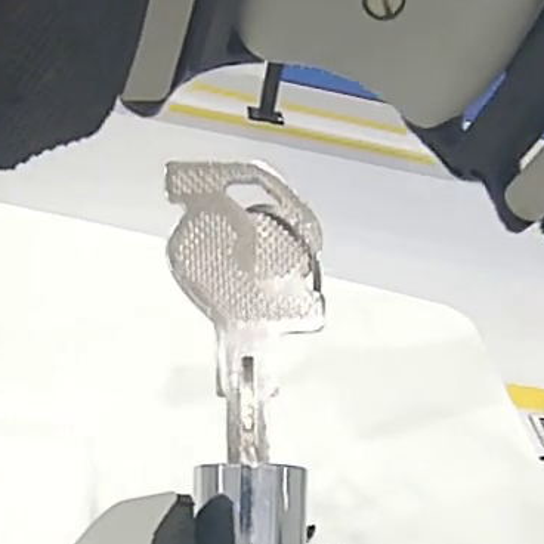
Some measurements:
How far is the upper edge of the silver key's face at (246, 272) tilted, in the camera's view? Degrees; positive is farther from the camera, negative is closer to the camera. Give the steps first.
Normal (right, down, forward): [0.12, -0.47, -0.87]
Result: 28
